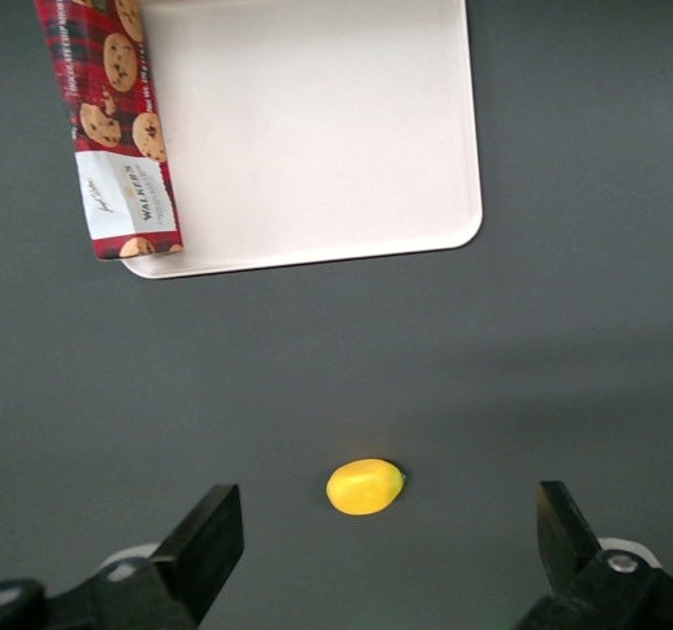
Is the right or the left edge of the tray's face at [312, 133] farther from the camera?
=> Left
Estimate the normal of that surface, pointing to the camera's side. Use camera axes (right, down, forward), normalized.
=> x=-0.17, y=0.16, z=-0.97
